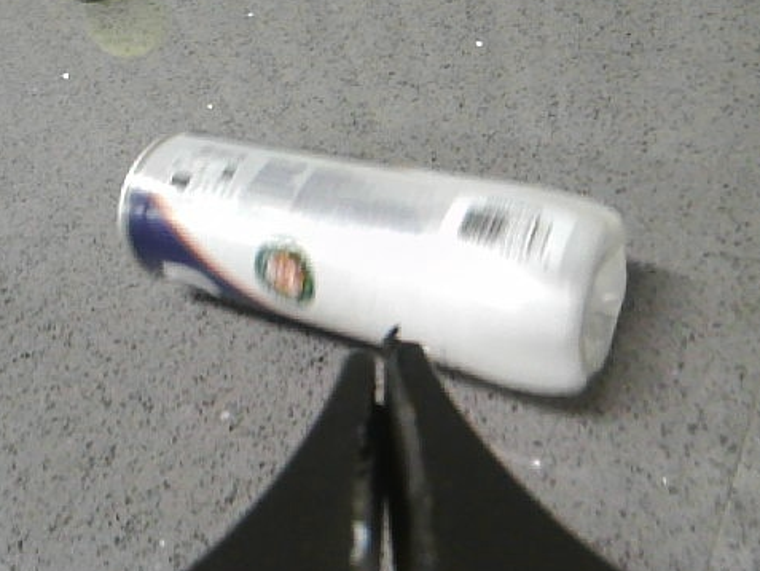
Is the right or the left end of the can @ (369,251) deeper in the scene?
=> left
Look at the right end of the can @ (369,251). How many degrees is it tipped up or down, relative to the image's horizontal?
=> 14 deg down
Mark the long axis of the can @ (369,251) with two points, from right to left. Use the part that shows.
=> (619,314) and (122,189)
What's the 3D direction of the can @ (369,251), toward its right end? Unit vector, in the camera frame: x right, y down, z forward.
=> (0.87, 0.24, -0.43)
